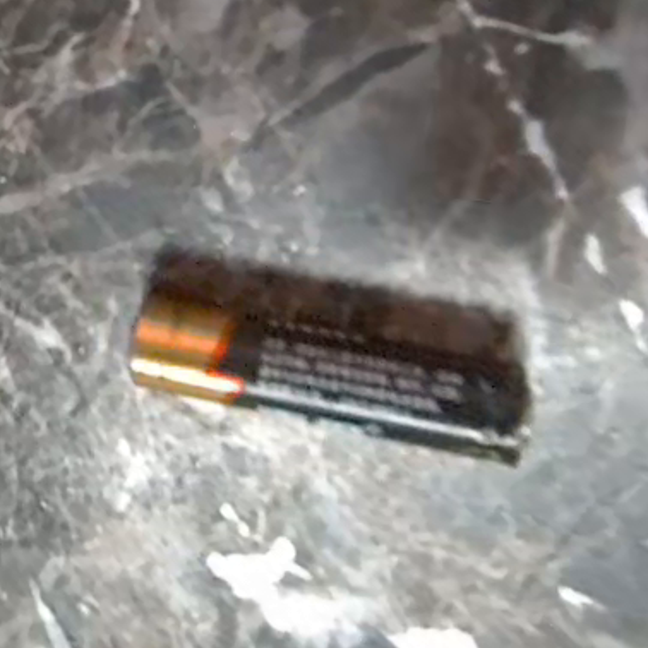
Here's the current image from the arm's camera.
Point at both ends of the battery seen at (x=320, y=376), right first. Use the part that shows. (x=527, y=421) and (x=132, y=335)
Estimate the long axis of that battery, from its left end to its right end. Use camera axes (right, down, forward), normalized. (0.98, 0.16, -0.08)
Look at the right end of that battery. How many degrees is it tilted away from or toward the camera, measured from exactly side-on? 5° toward
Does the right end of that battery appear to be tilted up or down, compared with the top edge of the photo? down
